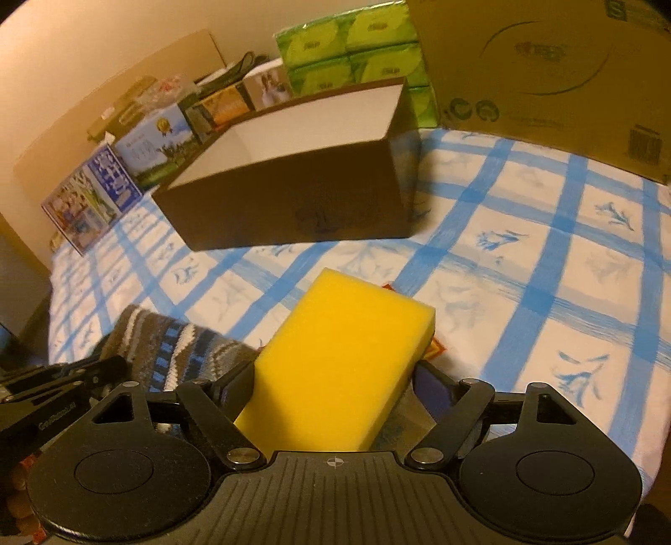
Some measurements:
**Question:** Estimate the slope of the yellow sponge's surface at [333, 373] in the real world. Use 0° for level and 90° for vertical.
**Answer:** 8 deg

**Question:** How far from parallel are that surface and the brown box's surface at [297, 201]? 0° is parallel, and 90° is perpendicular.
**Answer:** 88 deg

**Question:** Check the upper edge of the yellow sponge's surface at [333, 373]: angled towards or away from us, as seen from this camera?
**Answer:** Away from us

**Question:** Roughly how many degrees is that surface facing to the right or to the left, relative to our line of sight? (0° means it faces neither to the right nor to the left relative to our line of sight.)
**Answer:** To the left by 12 deg

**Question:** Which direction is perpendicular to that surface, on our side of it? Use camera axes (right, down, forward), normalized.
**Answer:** [-0.18, -0.63, -0.75]

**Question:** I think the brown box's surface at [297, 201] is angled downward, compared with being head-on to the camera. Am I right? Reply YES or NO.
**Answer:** YES

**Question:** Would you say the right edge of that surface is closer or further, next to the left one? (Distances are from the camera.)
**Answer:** Closer

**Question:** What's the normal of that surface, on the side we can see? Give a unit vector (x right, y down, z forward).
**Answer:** [-0.26, 0.75, -0.61]

